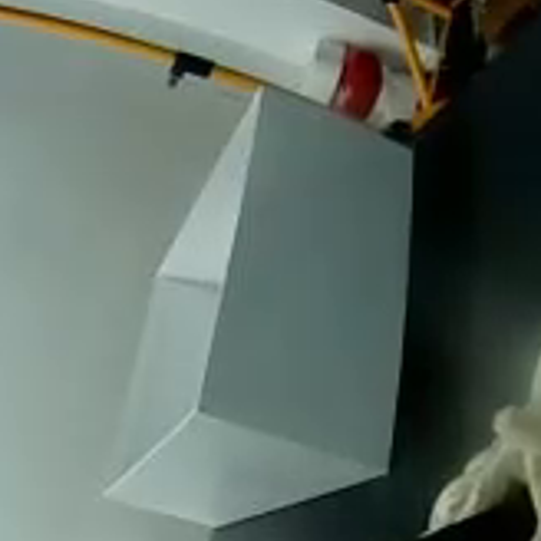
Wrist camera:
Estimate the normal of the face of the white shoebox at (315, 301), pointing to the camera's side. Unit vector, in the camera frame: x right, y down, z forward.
(0.41, -0.42, -0.81)
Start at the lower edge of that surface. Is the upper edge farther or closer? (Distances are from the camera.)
farther
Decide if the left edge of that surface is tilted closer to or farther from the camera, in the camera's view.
closer to the camera
